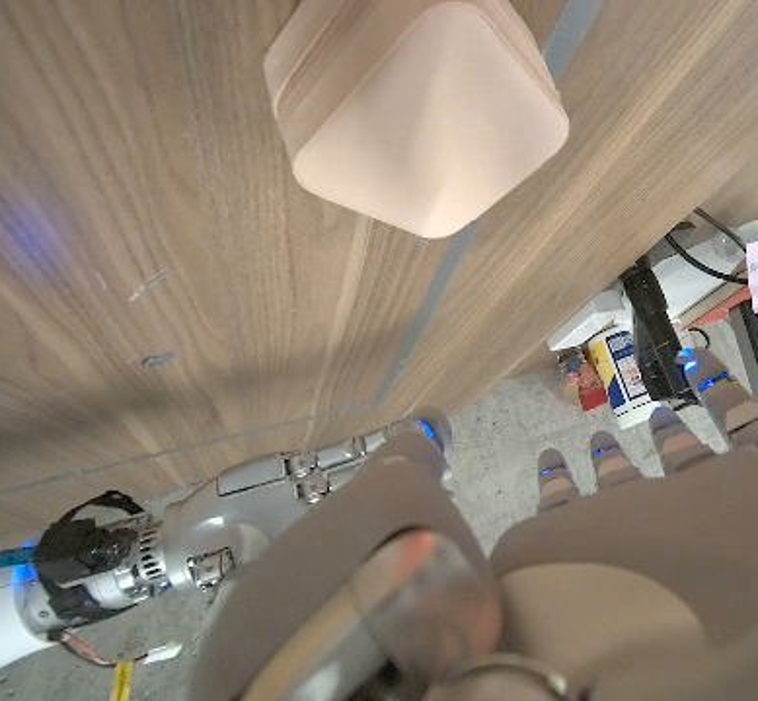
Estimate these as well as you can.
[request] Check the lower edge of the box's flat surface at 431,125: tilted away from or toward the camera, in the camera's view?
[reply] away
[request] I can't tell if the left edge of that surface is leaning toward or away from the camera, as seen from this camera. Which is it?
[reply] toward
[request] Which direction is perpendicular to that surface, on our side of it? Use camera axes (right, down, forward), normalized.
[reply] (0.24, 0.90, -0.36)
